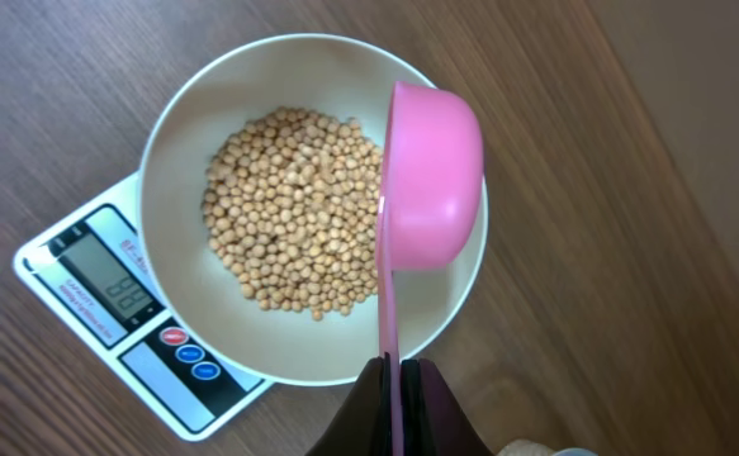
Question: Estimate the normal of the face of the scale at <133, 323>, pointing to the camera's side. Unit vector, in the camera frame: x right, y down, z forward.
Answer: x=0.18, y=0.07, z=-0.98

